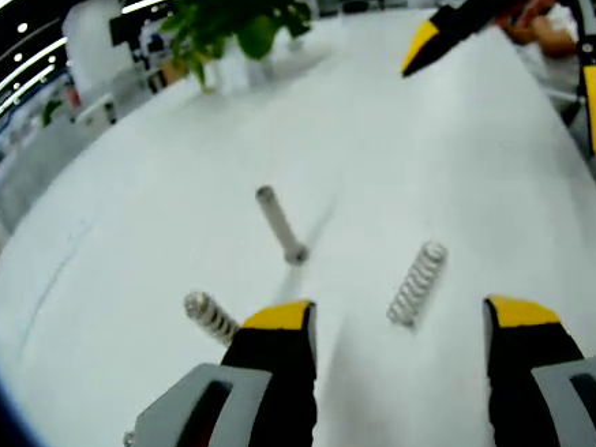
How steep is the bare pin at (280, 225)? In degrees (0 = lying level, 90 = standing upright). 88 deg.
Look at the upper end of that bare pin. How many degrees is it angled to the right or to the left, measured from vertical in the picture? 29 deg left.
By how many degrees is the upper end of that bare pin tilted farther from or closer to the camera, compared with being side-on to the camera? 42 deg closer.
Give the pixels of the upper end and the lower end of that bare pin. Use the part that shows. (260, 187) and (302, 263)
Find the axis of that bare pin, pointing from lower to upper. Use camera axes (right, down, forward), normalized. [-0.33, -0.66, -0.67]
